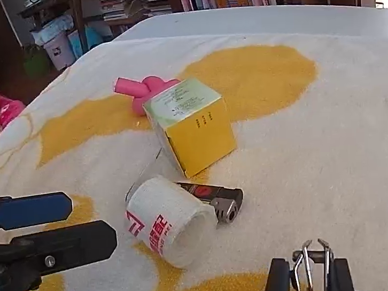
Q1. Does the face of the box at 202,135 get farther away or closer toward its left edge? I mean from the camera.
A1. closer

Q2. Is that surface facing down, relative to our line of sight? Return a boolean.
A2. true

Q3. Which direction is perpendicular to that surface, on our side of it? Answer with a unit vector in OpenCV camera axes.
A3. (0.42, 0.40, -0.82)

